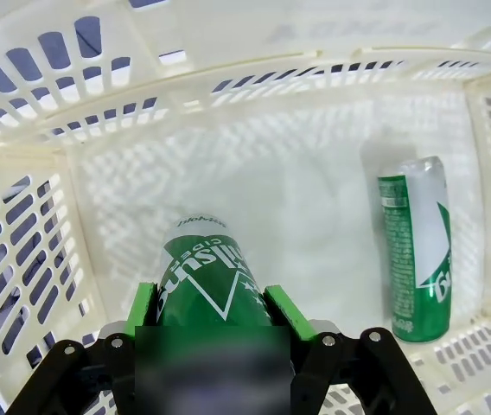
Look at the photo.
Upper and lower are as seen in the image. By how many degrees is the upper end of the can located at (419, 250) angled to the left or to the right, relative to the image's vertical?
left by 4 deg
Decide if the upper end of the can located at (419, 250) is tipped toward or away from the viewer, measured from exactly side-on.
toward
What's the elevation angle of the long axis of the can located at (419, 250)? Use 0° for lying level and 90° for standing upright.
1 deg
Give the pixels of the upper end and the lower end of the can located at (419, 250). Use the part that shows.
(408, 160) and (419, 341)
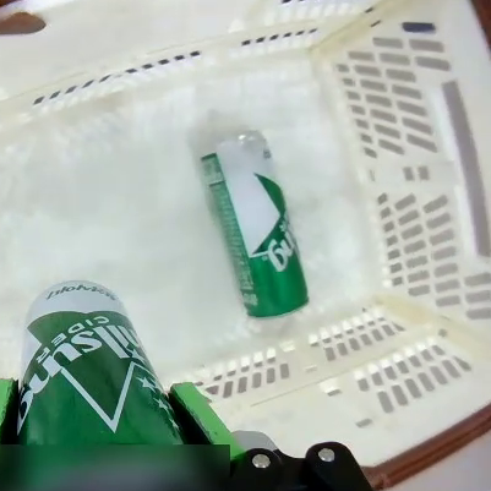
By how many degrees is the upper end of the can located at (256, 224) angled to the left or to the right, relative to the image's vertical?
left by 15 deg
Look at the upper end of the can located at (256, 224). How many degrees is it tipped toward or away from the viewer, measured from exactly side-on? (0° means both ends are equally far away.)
toward by 8 deg
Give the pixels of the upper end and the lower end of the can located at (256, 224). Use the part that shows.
(229, 135) and (278, 315)
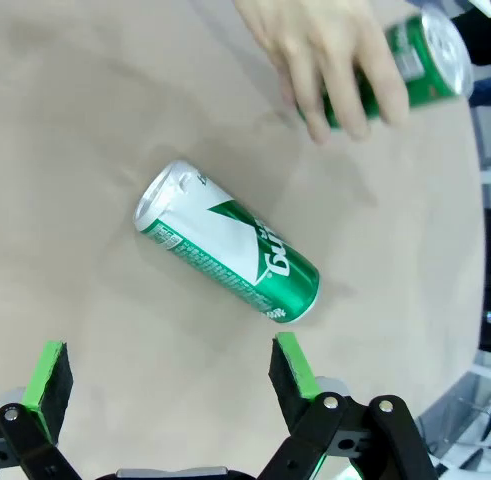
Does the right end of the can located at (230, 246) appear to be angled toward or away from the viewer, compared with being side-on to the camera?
away
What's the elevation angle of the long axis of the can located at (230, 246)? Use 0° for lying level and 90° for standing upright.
2 deg
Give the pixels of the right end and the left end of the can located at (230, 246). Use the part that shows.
(309, 310) and (150, 183)
